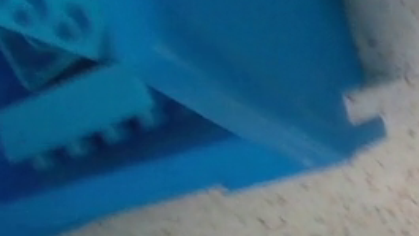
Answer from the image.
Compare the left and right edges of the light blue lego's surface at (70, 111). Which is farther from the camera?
the left edge

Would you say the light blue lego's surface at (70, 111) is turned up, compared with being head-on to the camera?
no

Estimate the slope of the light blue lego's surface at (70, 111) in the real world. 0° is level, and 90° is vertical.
1 degree

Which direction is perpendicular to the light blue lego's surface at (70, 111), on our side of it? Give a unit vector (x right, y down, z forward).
[-0.57, 0.15, -0.81]

